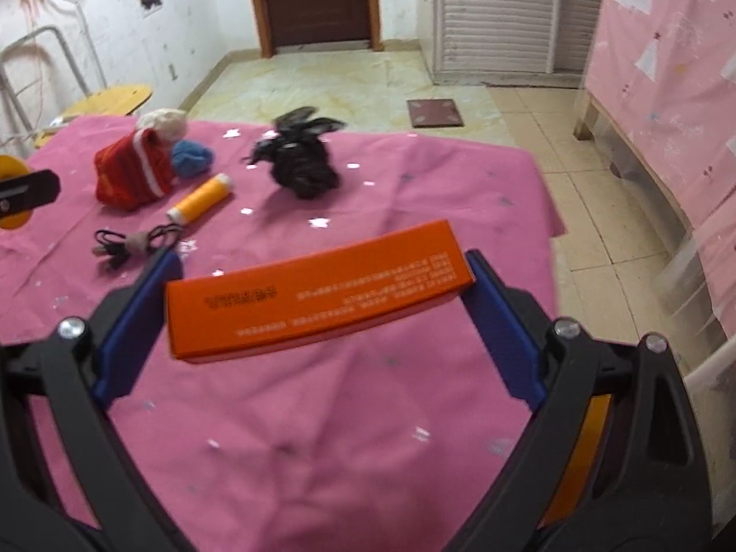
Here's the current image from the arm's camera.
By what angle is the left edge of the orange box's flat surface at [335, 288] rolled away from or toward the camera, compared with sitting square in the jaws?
1° away from the camera
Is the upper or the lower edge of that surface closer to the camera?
The lower edge
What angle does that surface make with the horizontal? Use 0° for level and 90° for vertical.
18°
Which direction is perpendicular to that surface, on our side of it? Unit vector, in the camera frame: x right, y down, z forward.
(0.10, -0.29, -0.95)
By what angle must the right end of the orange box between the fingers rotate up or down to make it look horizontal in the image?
Turn it 15° down
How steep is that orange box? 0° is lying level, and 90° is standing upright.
1°
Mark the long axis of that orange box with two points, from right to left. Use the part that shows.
[465, 252] and [166, 330]
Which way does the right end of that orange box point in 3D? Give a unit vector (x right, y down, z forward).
(0.94, -0.28, 0.19)
